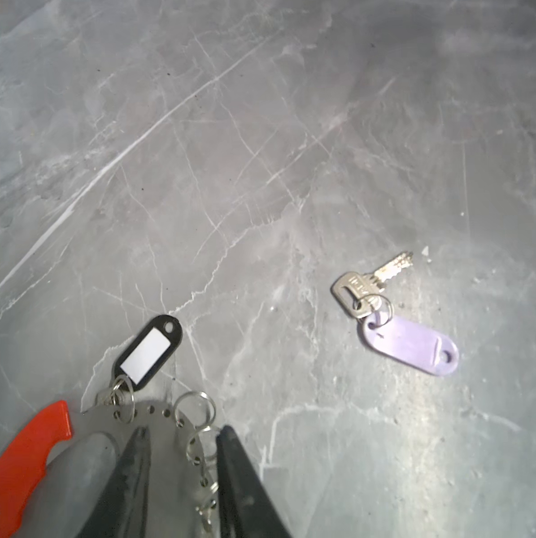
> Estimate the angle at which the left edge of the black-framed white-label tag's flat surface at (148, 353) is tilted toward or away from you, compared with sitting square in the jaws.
Away by 9°
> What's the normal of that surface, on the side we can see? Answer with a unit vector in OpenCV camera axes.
(0.11, -0.34, -0.94)
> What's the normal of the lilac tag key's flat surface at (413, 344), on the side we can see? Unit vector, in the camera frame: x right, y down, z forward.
(0.17, -0.29, -0.94)
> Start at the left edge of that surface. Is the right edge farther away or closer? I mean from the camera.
Farther away
